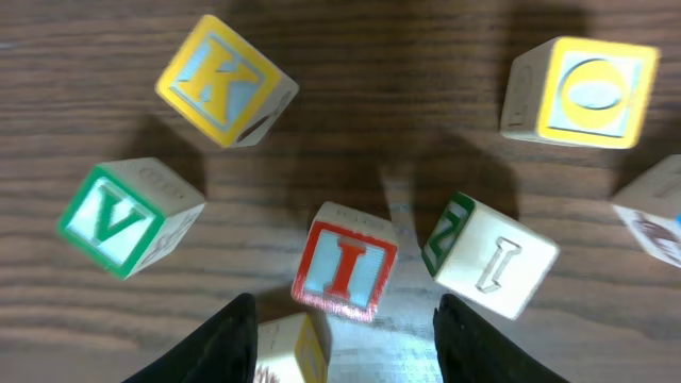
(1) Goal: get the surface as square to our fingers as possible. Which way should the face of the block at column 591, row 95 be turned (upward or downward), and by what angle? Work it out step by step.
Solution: Normal (right, down, forward): [-0.10, 0.20, -0.98]
Fingers: [0.01, -0.44, 0.90]
Result: turn it 14 degrees down
